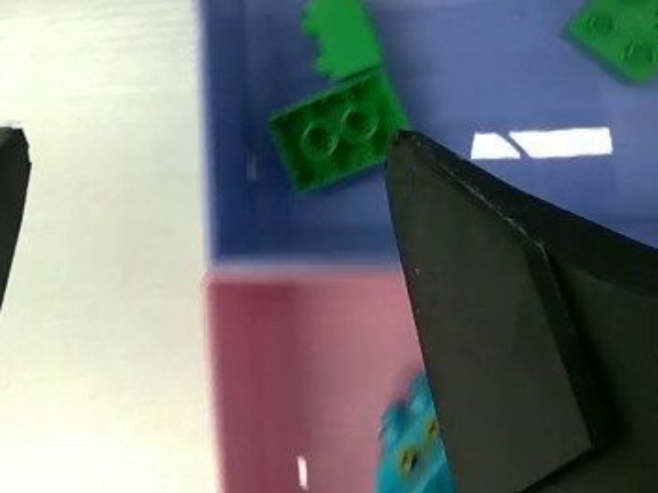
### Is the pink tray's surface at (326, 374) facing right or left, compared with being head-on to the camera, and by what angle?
6° left

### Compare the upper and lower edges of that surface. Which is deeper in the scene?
Lower

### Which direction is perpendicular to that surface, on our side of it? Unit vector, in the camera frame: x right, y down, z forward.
x=-0.09, y=0.18, z=-0.98

